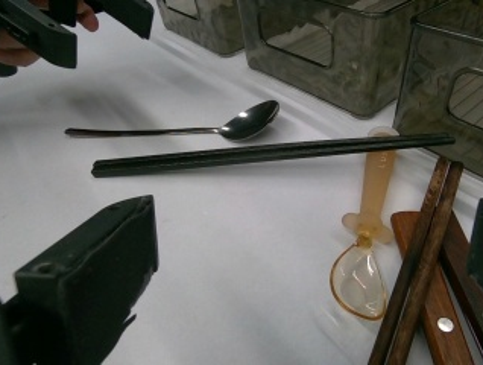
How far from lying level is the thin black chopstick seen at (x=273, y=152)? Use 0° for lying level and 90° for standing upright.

4 degrees.

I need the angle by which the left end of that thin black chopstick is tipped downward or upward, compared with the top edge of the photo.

5 degrees downward.

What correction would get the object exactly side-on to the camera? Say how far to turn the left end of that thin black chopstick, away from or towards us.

Turn it 14 degrees towards us.

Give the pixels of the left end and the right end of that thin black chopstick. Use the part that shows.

(x=92, y=169) and (x=453, y=136)

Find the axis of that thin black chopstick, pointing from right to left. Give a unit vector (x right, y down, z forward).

[-0.96, 0.07, 0.28]

